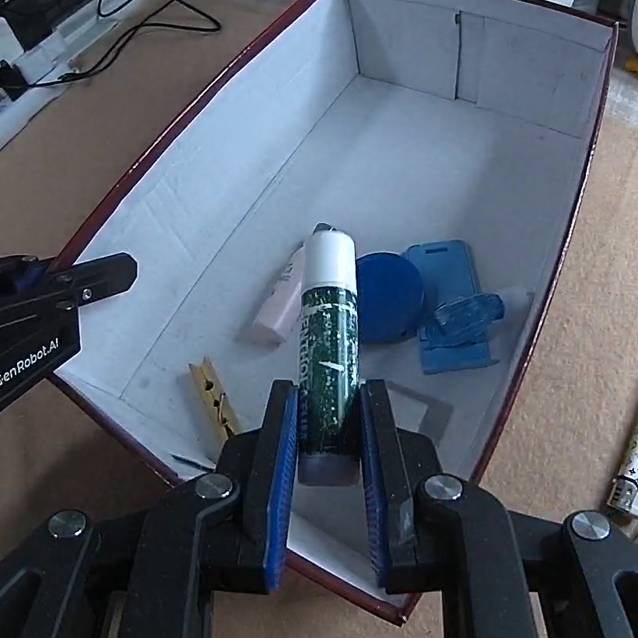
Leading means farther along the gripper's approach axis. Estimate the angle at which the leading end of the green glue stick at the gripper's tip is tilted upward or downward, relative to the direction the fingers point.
45° up

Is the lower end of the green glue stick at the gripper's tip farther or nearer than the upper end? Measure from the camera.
Nearer

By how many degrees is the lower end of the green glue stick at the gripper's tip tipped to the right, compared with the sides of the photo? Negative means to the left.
0

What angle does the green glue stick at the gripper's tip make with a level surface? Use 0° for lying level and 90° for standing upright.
0°

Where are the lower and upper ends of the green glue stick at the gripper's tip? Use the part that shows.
x=329, y=485 and x=329, y=229

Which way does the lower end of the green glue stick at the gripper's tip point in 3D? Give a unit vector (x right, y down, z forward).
x=-0.01, y=0.91, z=-0.42

